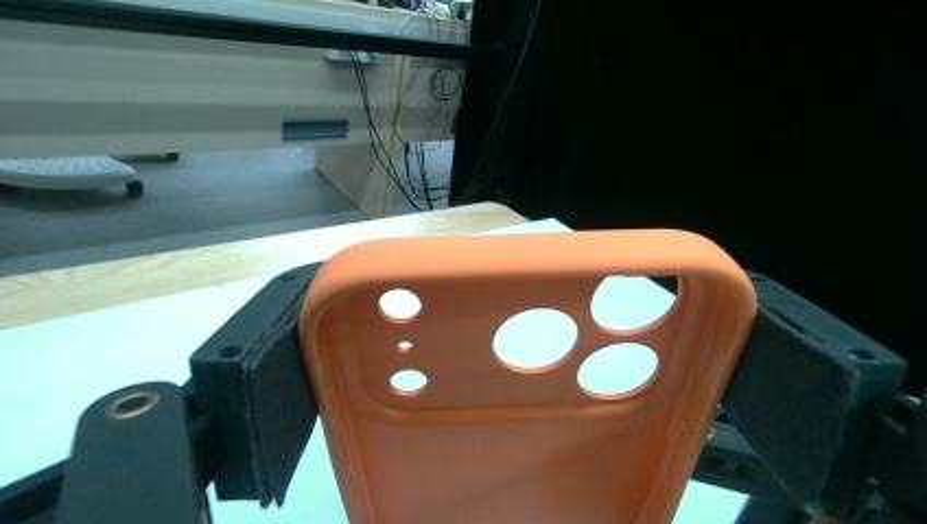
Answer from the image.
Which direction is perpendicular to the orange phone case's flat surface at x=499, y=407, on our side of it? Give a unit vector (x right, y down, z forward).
(0.02, 0.47, -0.88)
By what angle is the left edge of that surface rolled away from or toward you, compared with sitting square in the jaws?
1 degree toward
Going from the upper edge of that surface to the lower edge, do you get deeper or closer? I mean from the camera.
Deeper
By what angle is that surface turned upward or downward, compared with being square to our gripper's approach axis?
10 degrees down
